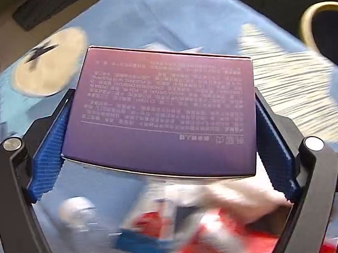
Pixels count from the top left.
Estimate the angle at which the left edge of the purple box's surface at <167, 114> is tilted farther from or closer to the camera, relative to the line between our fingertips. 3° farther
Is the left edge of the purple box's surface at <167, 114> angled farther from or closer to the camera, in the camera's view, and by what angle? 1° farther
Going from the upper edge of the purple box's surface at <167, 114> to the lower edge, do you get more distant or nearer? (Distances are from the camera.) nearer
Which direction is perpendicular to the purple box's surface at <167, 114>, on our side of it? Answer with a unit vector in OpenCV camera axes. (-0.01, -0.24, -0.97)
